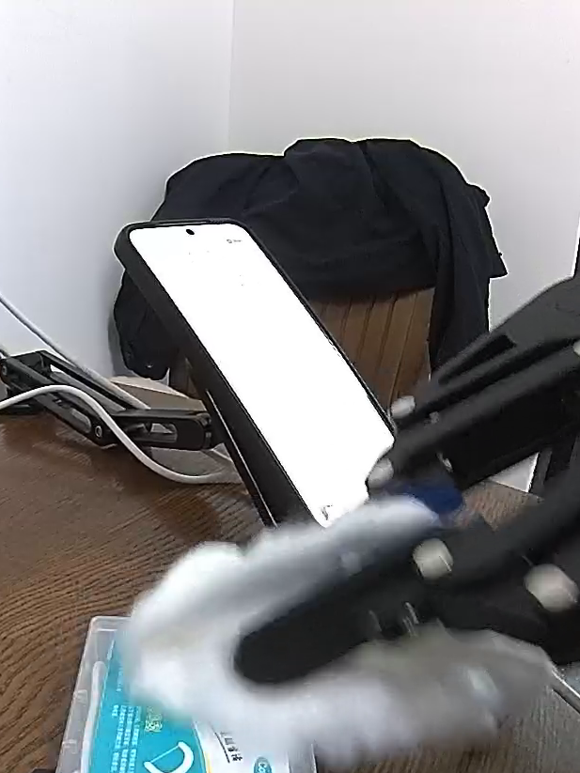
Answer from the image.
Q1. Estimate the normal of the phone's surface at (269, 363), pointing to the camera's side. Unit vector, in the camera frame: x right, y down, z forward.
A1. [0.57, -0.56, -0.60]

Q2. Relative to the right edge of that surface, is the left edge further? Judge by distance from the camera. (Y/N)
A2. N

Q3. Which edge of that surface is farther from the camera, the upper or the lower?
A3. upper

